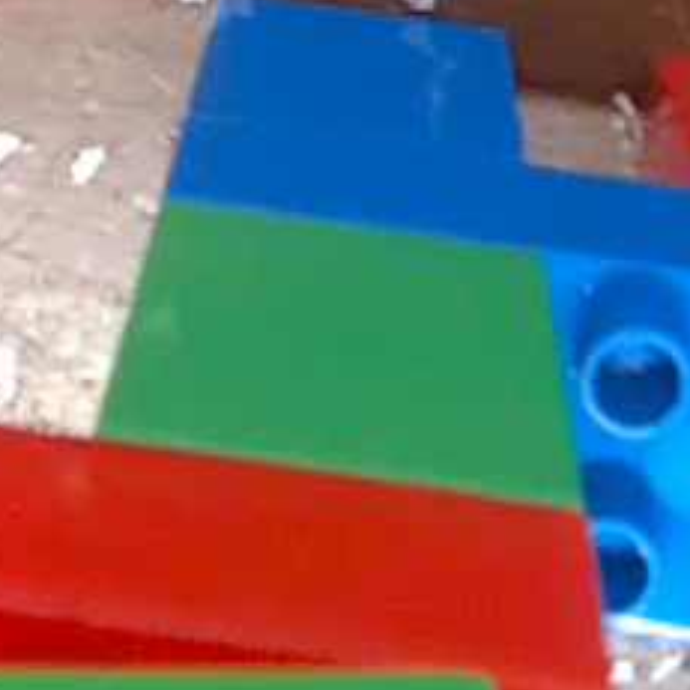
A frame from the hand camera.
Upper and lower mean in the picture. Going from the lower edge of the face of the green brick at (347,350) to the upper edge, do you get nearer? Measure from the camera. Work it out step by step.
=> Normal (right, down, forward): (0.04, -0.90, -0.43)
Result: Nope
